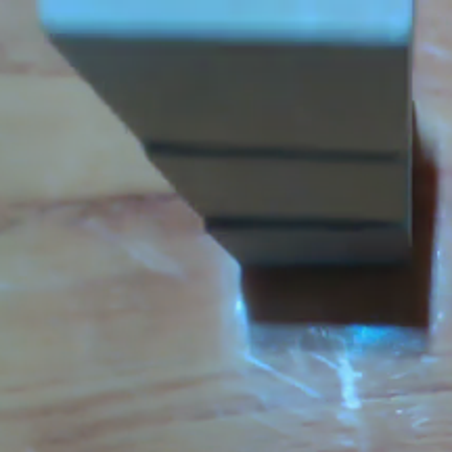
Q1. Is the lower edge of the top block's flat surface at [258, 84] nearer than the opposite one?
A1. No

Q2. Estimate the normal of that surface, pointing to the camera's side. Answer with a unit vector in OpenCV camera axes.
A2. [-0.06, 0.97, -0.23]

